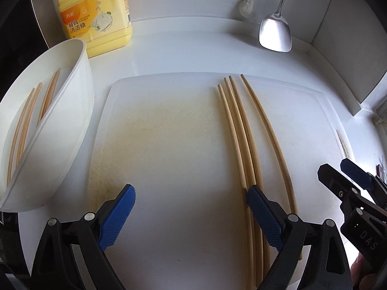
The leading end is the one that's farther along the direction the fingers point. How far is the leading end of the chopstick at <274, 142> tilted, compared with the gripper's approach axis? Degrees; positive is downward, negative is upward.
-51

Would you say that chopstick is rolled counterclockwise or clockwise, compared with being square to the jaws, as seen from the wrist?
Counterclockwise.

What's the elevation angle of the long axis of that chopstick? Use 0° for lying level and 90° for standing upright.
1 degree.

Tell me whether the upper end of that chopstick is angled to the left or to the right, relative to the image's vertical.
To the left.

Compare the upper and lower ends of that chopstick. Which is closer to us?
The lower end.

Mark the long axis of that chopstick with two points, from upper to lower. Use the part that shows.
<241, 74> and <295, 214>

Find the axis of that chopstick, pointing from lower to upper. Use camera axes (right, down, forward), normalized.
[-0.18, -0.90, 0.39]

